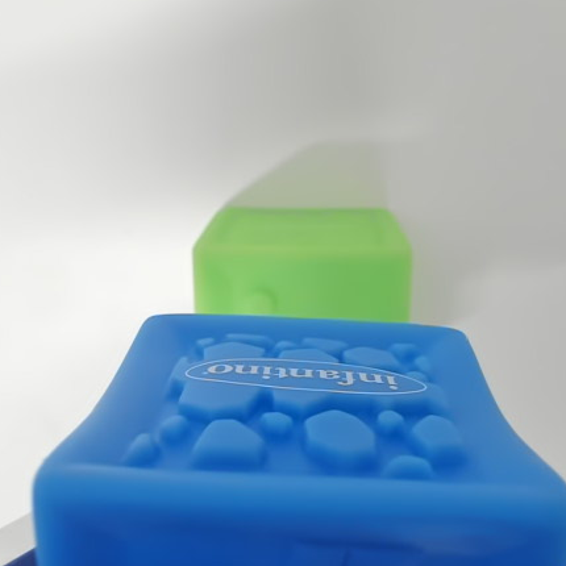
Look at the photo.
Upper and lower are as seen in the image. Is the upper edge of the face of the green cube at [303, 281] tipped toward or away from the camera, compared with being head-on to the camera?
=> toward the camera
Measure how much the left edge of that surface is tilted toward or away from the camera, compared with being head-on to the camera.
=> toward the camera by 2°
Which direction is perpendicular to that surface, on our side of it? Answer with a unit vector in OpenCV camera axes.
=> (0.00, 0.32, -0.95)
